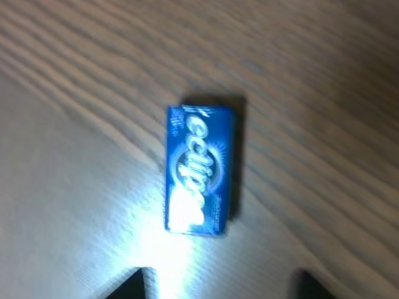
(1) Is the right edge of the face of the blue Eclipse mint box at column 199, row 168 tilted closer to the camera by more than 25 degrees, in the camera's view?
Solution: no
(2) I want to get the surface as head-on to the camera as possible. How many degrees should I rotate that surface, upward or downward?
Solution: turn it 8 degrees up
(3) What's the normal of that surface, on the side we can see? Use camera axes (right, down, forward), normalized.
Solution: x=-0.22, y=0.08, z=-0.97
